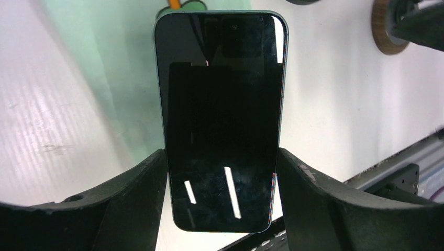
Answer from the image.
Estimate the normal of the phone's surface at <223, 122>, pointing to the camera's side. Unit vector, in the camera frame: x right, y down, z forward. (-0.02, 0.31, -0.95)
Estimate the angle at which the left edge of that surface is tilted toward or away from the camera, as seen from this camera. Away by 1°
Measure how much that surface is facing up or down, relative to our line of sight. Down by 17°
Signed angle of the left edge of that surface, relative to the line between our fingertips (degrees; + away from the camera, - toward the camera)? 1
